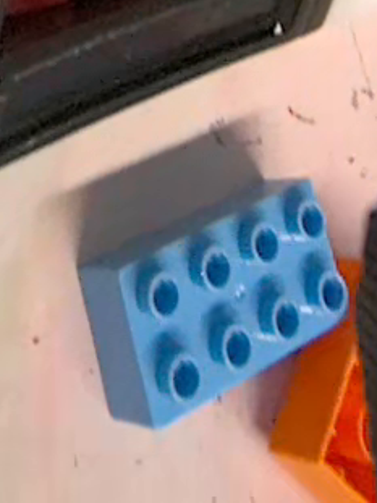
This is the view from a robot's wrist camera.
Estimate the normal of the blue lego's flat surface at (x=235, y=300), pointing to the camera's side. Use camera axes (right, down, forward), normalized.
(0.55, -0.05, -0.83)
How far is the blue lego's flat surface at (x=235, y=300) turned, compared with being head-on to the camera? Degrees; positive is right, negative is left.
35
